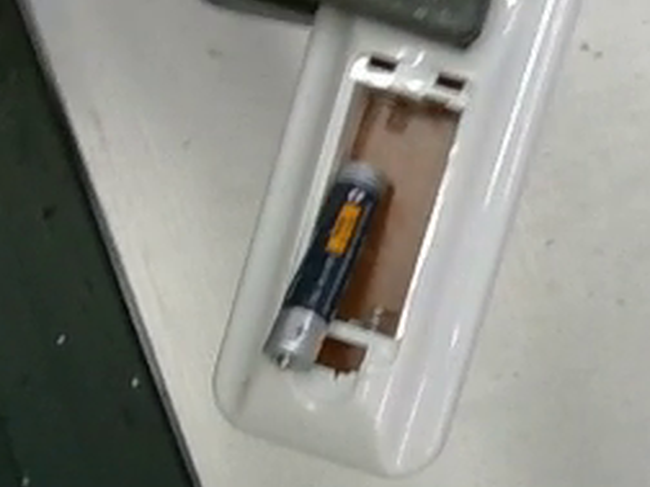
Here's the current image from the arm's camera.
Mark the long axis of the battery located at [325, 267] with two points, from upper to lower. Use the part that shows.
[367, 165] and [284, 369]
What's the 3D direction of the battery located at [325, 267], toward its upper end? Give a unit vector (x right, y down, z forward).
[0.37, -0.88, 0.30]
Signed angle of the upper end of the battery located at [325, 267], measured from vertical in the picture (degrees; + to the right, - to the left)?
22
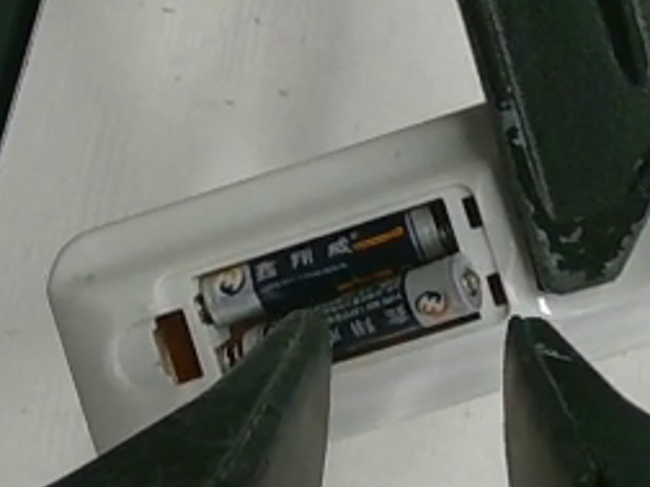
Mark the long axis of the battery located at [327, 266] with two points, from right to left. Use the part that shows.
[450, 223] and [200, 310]
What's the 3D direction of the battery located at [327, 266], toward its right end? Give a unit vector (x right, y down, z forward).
[0.93, -0.32, -0.19]
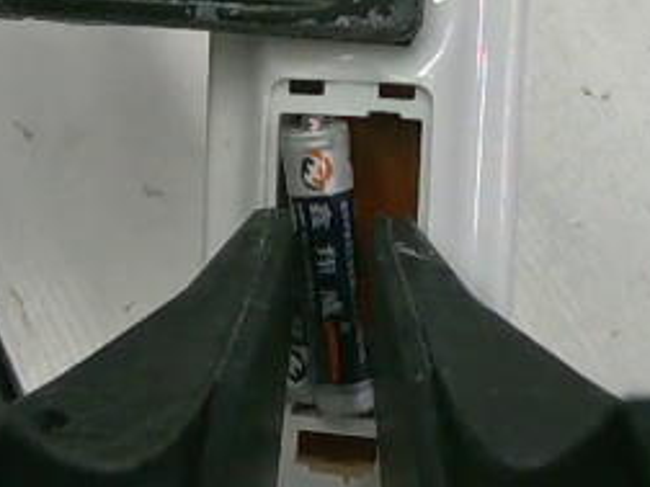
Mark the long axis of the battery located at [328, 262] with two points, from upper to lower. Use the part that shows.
[313, 115] and [344, 415]
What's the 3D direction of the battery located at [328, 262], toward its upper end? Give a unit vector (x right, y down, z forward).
[-0.10, -0.98, -0.15]
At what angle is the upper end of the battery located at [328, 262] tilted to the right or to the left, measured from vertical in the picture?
6 degrees to the left
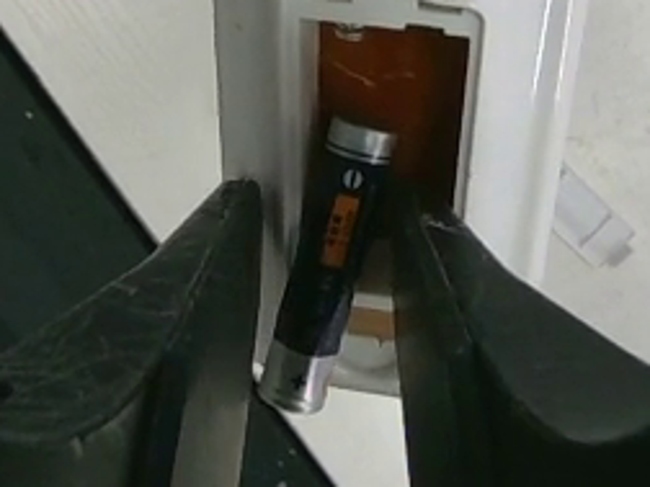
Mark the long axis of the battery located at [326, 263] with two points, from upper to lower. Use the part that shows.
[361, 123] and [290, 411]
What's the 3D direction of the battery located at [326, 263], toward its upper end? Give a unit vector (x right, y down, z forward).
[0.21, -0.88, -0.43]
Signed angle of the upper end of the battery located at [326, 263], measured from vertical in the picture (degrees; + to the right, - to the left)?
14
